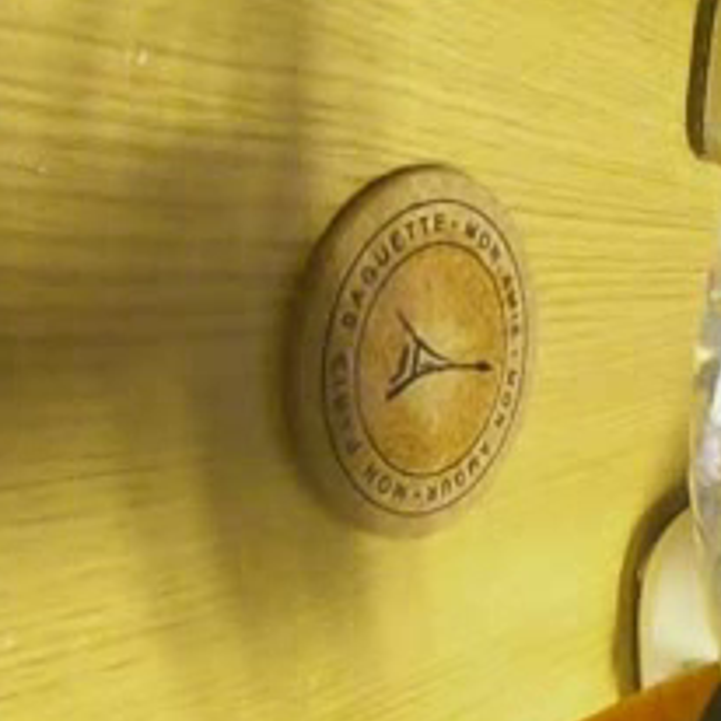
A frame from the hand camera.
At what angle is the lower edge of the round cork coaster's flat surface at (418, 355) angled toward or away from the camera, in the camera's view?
5 deg away from the camera.
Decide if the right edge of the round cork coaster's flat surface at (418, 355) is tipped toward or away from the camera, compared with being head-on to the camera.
Away from the camera.
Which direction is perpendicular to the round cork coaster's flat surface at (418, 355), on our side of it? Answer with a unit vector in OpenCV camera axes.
x=0.75, y=0.07, z=-0.66
